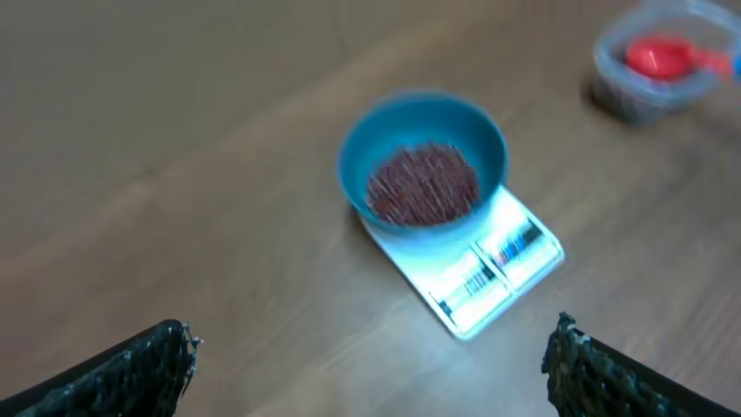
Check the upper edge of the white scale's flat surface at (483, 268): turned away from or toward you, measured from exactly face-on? Away
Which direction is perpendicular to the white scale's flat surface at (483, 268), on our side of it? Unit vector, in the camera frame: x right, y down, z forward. (-0.09, -0.42, -0.90)
